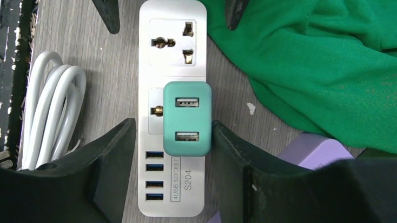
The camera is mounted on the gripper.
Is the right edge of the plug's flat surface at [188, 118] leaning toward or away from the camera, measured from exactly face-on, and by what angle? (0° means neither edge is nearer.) 2° away
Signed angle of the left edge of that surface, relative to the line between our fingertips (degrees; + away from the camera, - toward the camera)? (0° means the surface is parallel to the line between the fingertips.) 2
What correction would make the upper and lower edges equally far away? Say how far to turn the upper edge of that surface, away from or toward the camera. turn it 6° away from the camera
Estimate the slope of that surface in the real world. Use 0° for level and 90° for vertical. 3°
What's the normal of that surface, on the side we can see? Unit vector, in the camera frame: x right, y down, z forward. x=0.07, y=0.08, z=-0.99
